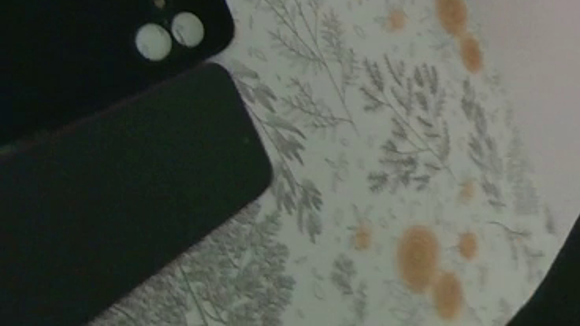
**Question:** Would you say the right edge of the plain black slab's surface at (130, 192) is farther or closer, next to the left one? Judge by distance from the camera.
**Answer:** Farther.

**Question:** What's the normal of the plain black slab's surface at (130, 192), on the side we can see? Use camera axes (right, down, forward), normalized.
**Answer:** (0.65, -0.09, -0.75)

